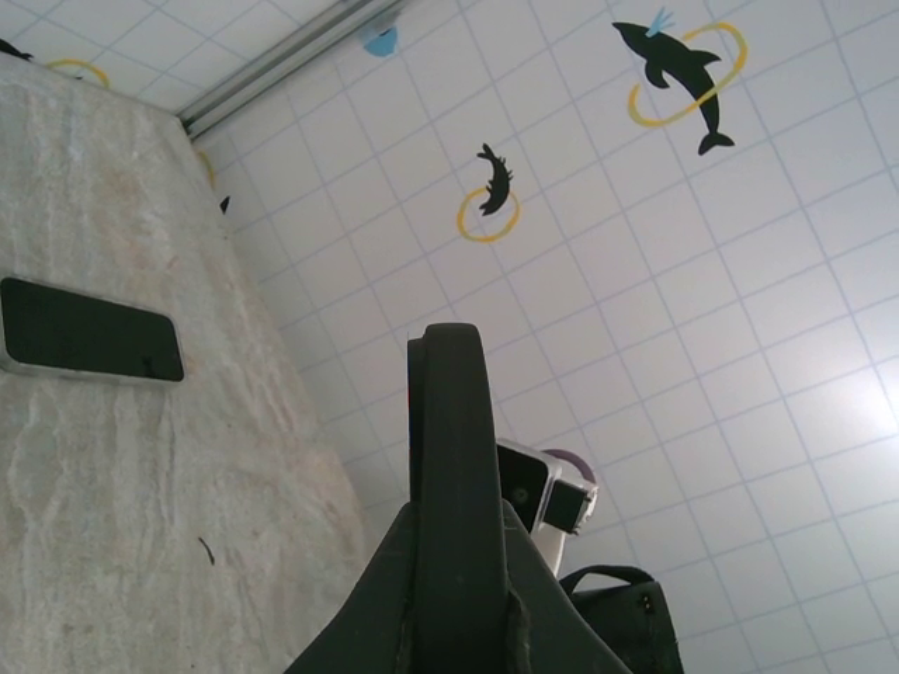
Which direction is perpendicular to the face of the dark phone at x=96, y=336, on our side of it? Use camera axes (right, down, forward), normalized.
x=0.87, y=-0.41, z=-0.28
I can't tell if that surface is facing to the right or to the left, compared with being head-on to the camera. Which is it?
To the right
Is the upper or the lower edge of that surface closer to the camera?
The lower edge
